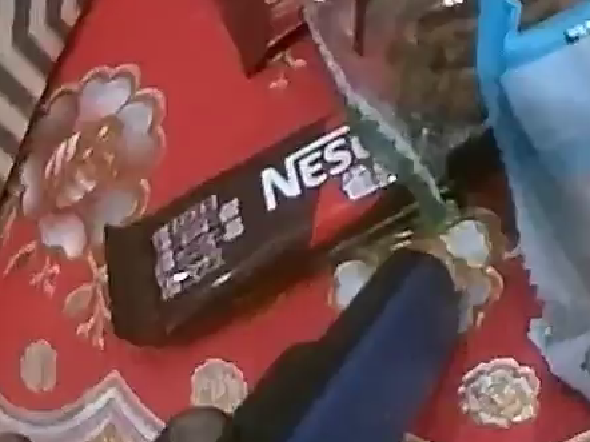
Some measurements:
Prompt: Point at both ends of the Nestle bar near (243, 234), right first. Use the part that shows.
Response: (386, 154) and (104, 315)

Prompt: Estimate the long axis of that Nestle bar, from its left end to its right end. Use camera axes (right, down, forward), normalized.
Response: x=0.82, y=-0.45, z=-0.35

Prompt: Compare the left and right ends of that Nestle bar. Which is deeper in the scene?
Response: The left end.

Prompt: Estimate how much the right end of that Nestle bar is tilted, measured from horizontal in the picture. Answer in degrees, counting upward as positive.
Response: 30

